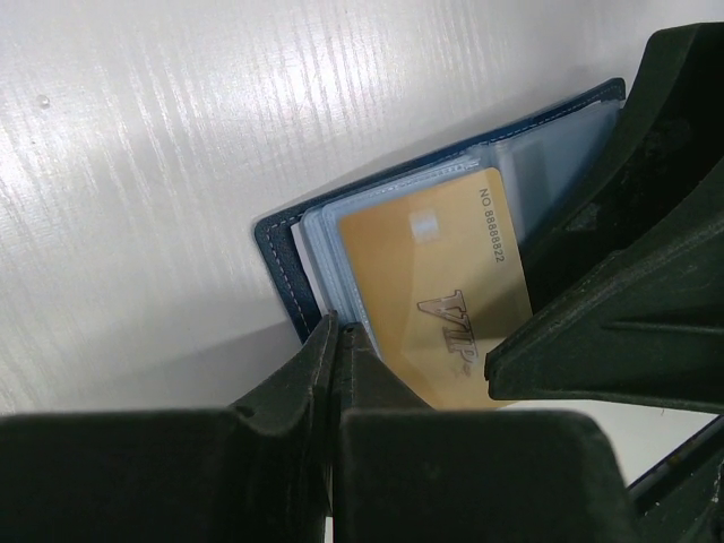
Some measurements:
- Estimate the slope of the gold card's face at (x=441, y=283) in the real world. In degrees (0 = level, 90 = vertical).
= 20°
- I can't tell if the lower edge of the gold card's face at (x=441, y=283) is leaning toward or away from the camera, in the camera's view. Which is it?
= away from the camera
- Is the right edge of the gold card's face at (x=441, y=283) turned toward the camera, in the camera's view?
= no
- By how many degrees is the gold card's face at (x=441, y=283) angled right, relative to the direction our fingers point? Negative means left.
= 8
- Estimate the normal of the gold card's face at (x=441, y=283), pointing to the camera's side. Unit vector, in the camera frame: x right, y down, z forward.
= (0.10, 0.20, -0.98)
